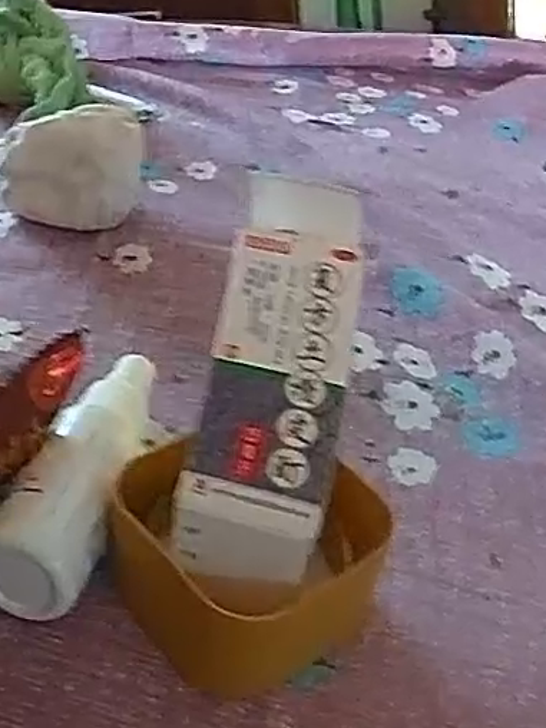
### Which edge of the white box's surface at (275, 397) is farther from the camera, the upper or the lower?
The upper edge.

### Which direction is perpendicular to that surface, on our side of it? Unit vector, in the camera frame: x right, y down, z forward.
x=0.02, y=-0.42, z=-0.91

